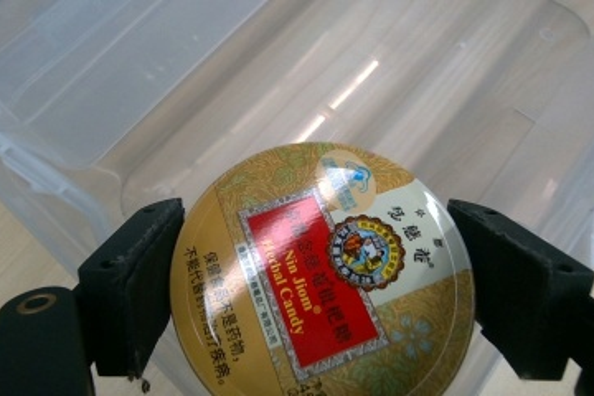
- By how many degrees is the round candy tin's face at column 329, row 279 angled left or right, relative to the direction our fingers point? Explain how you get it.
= Normal (right, down, forward): [0.02, -0.35, -0.94]
Fingers: [-0.04, -0.30, 0.95]
Result: 1° left
